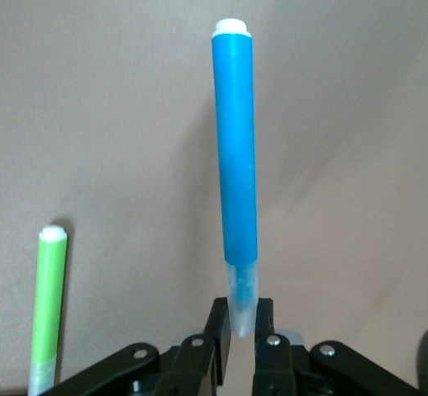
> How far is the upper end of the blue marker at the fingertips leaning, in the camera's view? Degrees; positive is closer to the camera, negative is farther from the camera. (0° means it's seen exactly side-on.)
16
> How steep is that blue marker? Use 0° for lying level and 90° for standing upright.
1°
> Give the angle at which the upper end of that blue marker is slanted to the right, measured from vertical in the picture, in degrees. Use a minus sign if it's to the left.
-3
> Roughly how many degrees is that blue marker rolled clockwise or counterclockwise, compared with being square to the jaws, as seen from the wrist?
1° counterclockwise
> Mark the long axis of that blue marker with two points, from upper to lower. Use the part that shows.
(231, 19) and (245, 336)
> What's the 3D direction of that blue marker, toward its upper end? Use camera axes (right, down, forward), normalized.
(-0.06, -0.96, -0.26)
